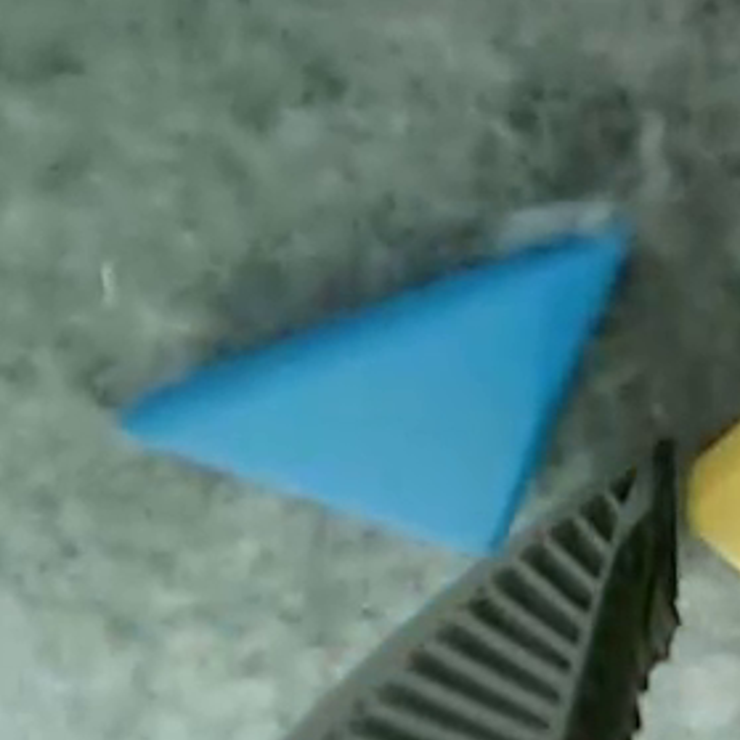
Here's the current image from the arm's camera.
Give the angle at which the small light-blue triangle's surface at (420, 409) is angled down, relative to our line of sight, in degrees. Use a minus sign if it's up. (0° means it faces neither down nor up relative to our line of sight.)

27

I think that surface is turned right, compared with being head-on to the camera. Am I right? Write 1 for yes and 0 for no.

0

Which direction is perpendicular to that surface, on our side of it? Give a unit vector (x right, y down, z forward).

[-0.27, 0.41, -0.87]

